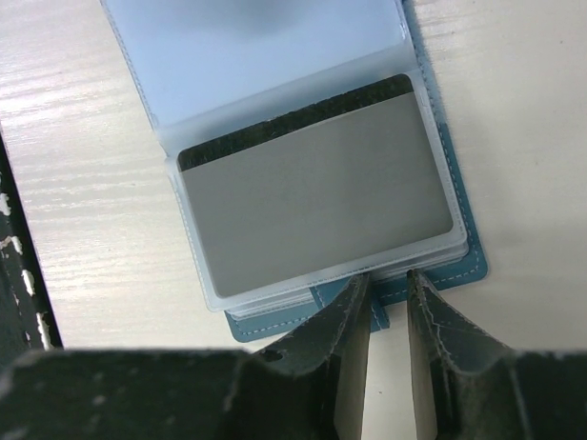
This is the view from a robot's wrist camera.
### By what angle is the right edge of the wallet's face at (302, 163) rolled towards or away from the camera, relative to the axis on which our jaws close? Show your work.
Normal (right, down, forward): [-0.32, 0.02, -0.95]
Line between the fingertips: [0.97, 0.00, -0.23]
Result: Towards the camera by 5 degrees

